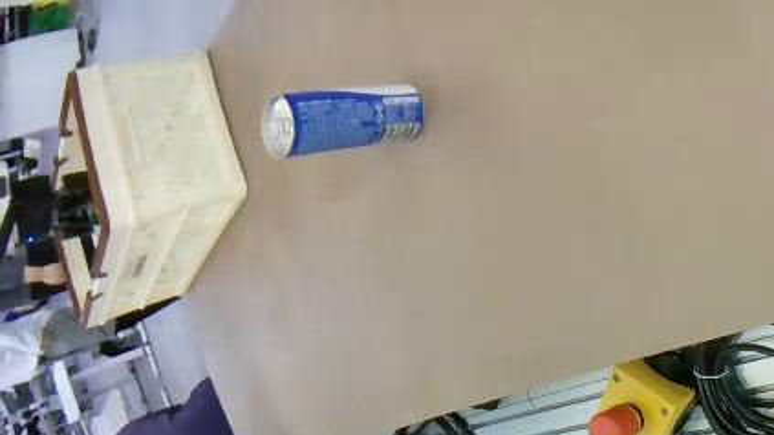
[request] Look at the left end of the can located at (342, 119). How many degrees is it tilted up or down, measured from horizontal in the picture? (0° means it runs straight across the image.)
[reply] 6° down.
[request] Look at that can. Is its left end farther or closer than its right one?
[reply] Closer.
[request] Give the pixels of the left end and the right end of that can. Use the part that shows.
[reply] (262, 130) and (423, 113)
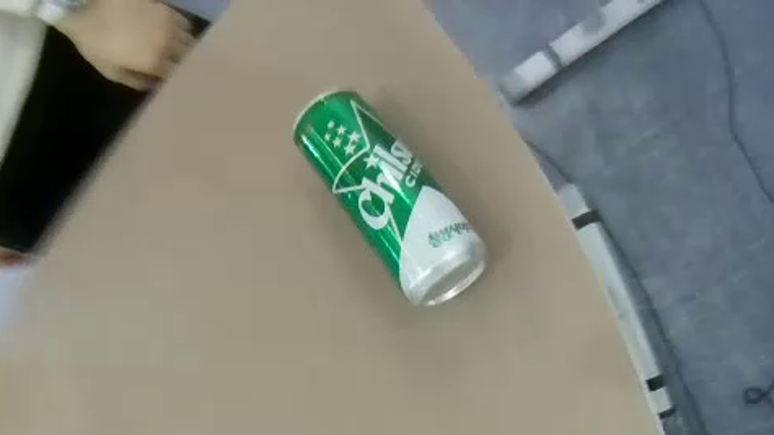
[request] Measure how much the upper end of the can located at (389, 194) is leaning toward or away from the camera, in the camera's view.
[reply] 28° away.
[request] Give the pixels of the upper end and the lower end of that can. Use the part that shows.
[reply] (315, 99) and (459, 293)
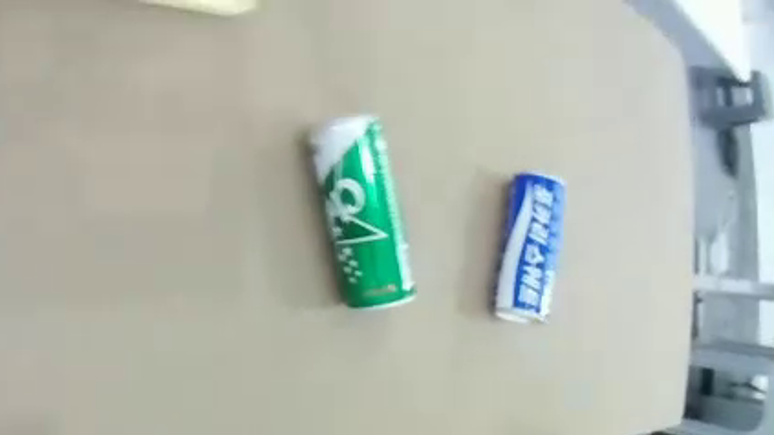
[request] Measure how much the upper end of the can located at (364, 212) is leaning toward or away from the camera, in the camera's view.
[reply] 4° toward.
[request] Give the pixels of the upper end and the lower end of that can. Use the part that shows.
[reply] (340, 119) and (385, 307)
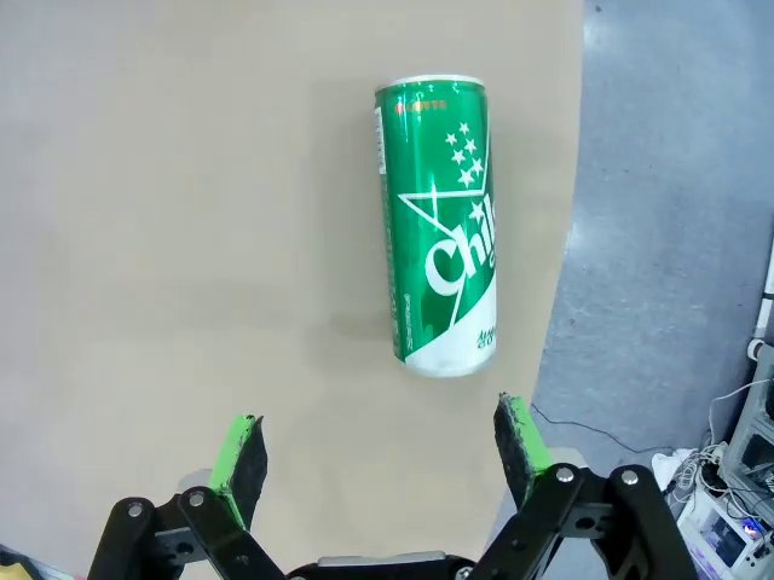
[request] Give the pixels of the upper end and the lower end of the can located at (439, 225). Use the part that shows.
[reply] (426, 75) and (448, 376)
